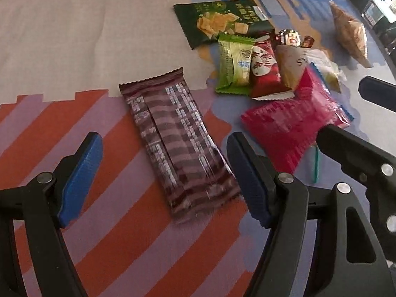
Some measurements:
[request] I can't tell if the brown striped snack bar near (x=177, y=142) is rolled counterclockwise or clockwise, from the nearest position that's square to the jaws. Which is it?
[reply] CCW.
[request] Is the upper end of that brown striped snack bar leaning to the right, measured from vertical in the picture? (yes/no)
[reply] No.
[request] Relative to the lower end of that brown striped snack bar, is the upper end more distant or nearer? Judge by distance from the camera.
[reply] More distant.
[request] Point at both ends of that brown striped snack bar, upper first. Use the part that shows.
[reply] (x=146, y=72) and (x=210, y=210)
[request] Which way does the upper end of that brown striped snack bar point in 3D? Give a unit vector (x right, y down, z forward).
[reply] (-0.44, -0.89, 0.11)
